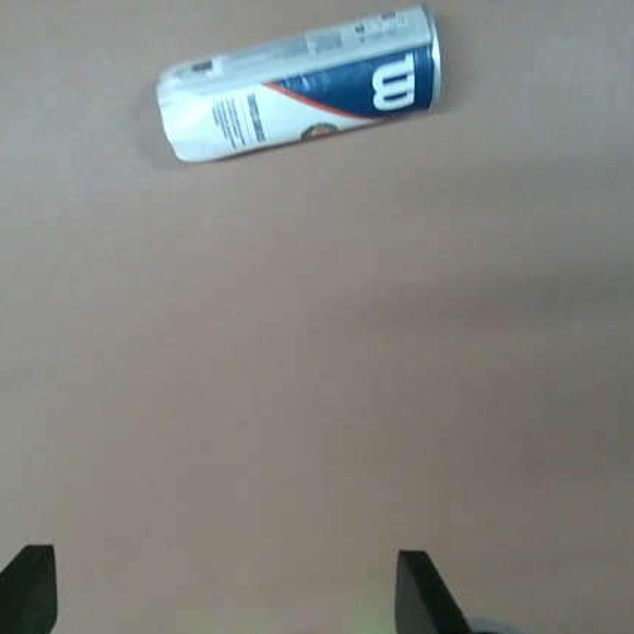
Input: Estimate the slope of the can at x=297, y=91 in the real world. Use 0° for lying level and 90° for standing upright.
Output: 0°
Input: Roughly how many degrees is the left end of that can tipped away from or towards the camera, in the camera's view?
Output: 0°
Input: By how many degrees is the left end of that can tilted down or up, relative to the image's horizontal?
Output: 14° down
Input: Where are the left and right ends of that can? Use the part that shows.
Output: x=163, y=125 and x=439, y=55
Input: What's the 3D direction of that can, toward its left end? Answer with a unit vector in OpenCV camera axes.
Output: (-0.98, 0.20, 0.04)
